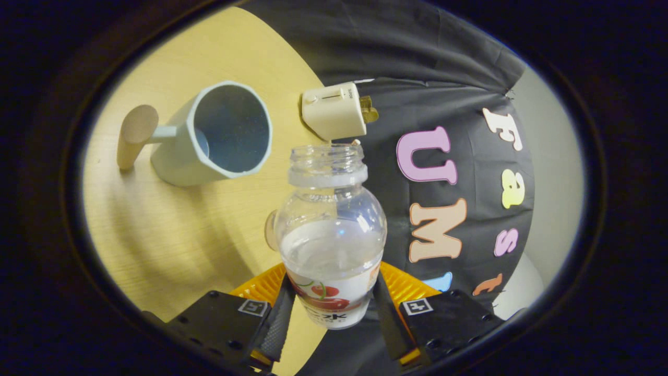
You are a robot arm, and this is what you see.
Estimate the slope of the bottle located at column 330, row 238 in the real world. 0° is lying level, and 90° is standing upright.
2°
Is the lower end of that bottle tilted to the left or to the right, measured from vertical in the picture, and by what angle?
right by 3°
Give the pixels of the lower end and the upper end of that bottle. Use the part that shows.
column 337, row 329 and column 326, row 144
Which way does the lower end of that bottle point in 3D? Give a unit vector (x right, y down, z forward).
[0.04, 1.00, 0.03]
